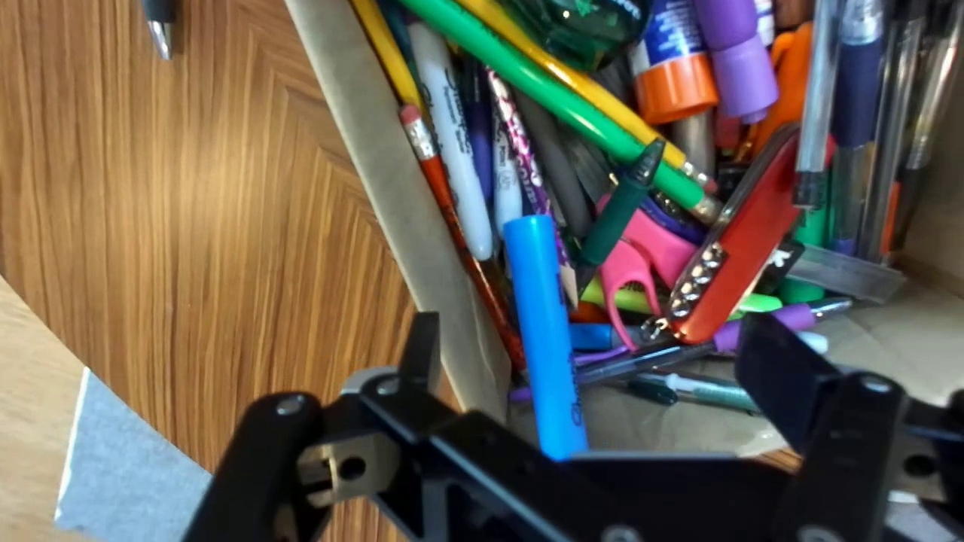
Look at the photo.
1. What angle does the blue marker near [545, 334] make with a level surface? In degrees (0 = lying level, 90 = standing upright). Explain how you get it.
Ends: lower [564, 459]; upper [526, 216]
Axis, upper to lower (right, down, forward): x=0.16, y=0.99, z=0.04
Up: x=0.01, y=0.38, z=-0.92
Result: 20°
